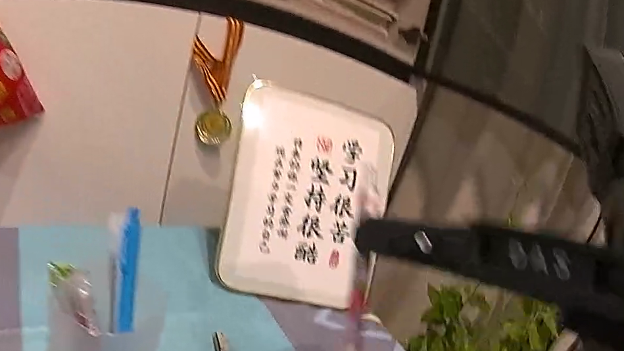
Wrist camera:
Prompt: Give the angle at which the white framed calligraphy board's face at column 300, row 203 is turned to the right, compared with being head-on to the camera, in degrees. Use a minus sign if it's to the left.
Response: 20

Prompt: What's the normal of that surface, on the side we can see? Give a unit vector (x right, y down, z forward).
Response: (0.38, -0.10, -0.92)

